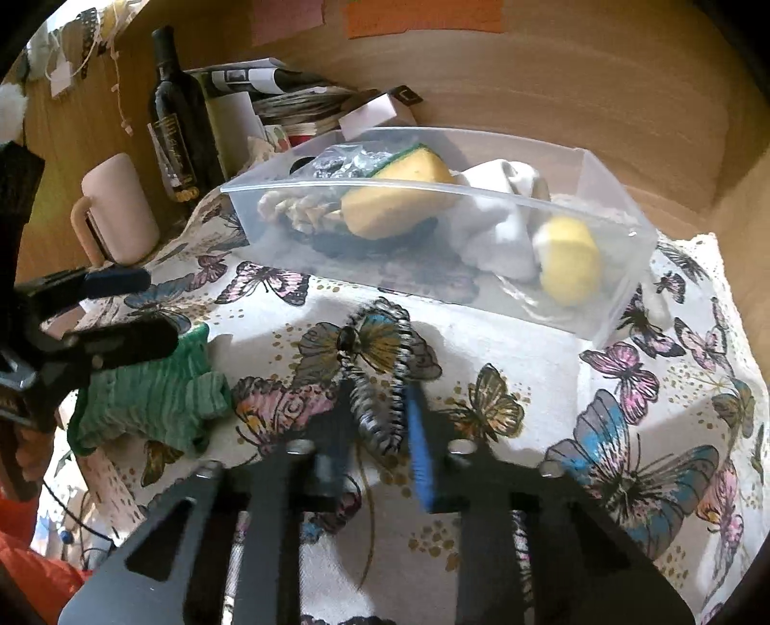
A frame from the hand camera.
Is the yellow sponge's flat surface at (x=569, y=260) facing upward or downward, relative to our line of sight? Down
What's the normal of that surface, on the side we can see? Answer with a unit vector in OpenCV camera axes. x=-0.41, y=0.71, z=-0.57
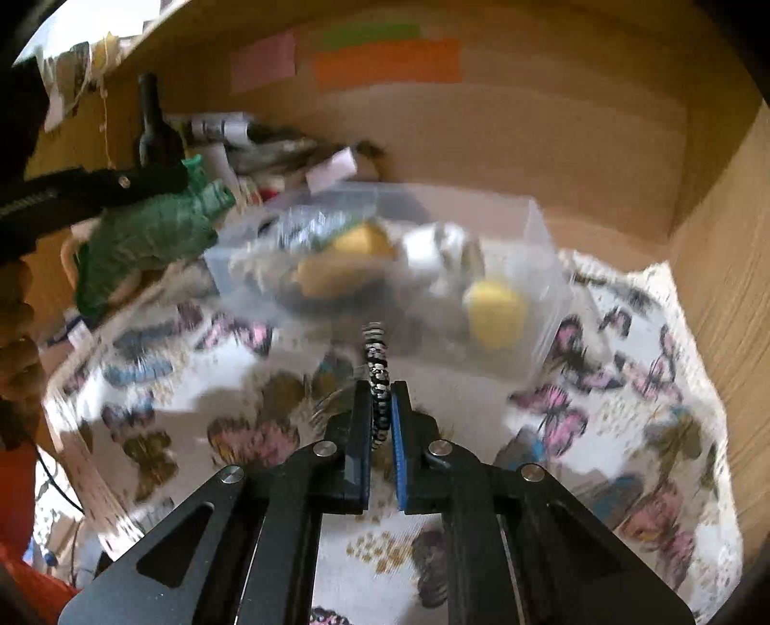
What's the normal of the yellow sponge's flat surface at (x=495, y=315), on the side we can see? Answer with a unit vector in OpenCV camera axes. x=-0.35, y=0.65, z=-0.67
